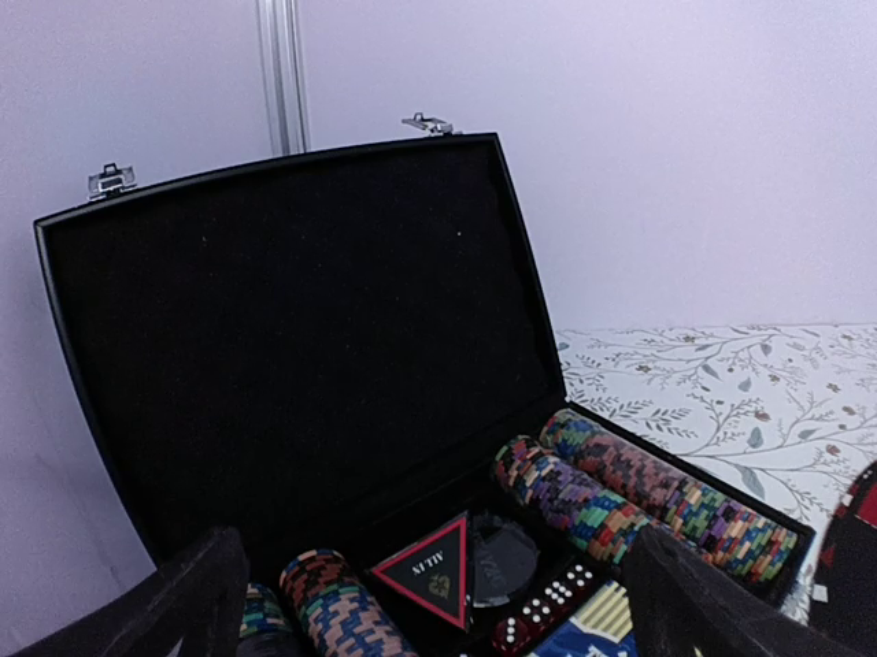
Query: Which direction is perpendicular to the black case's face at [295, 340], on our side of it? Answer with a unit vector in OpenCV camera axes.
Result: [0.55, -0.01, -0.84]
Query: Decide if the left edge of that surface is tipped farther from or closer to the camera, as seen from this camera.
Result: Closer.
